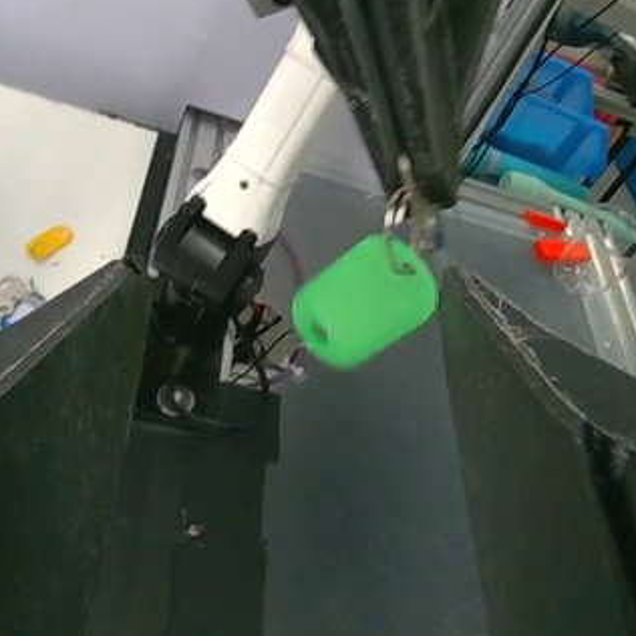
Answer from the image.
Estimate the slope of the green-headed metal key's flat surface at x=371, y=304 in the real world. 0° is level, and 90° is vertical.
66 degrees
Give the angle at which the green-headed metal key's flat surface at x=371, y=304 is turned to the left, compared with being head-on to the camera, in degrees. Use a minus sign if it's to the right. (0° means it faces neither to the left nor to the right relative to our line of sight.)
12
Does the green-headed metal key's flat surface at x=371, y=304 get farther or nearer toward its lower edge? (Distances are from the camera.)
Farther
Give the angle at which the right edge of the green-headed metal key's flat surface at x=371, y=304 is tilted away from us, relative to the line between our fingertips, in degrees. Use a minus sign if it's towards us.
-15
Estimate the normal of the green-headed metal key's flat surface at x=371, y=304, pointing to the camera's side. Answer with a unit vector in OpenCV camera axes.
(-0.27, 0.29, -0.92)
